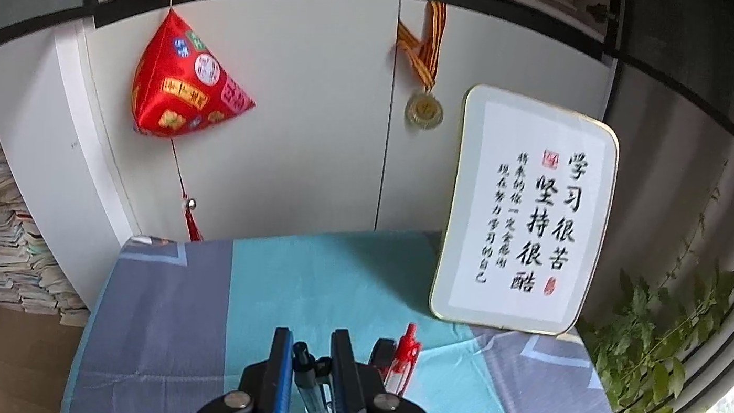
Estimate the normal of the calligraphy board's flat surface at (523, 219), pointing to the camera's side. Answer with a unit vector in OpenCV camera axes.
[-0.06, 0.15, -0.99]
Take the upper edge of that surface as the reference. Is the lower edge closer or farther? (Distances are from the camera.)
farther
